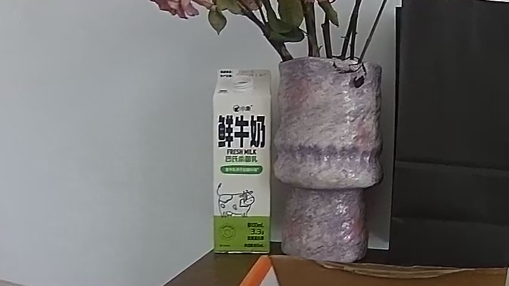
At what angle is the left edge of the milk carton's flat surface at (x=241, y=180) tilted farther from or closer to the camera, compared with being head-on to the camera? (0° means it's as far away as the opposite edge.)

4° farther.

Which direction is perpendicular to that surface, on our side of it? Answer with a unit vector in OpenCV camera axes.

x=-0.05, y=0.04, z=-1.00

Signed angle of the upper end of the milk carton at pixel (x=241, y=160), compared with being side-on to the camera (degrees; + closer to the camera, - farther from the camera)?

4

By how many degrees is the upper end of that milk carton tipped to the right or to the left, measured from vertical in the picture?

1° right.

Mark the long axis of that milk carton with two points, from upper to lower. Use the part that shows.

(x=243, y=68) and (x=241, y=252)

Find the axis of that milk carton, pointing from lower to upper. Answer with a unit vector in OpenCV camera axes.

x=0.01, y=-1.00, z=-0.03

